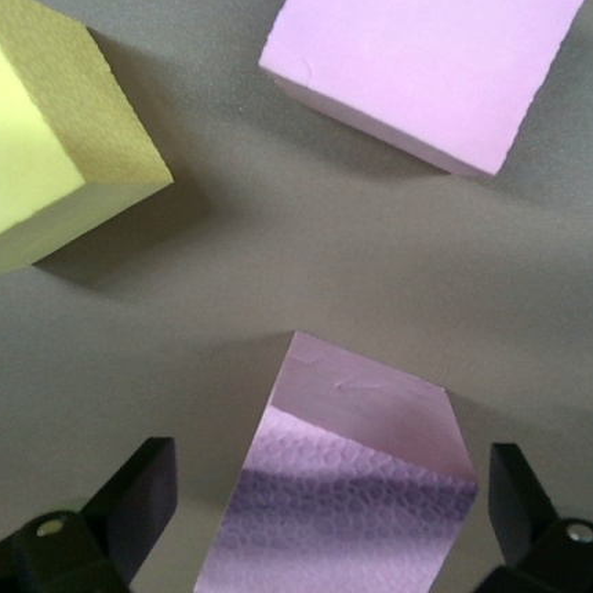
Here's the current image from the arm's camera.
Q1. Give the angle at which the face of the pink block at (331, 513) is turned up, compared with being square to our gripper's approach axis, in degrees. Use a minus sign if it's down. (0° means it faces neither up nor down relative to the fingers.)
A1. -4

